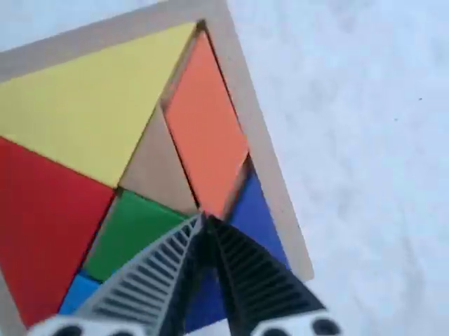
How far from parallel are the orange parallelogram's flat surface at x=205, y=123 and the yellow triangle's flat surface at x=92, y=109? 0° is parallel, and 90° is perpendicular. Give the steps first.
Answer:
Normal (right, down, forward): [0.10, 0.06, -0.99]
Other normal: [0.07, 0.03, -1.00]
Result: 3°.
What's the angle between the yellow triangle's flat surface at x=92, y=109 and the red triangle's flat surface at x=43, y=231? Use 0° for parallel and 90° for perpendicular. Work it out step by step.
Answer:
Normal (right, down, forward): [0.07, 0.03, -1.00]
Other normal: [0.09, 0.08, -0.99]
Result: 3°.
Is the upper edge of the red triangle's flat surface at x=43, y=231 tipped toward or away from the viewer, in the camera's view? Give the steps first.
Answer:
Normal (right, down, forward): [0.09, 0.08, -0.99]
Result: Toward the viewer.
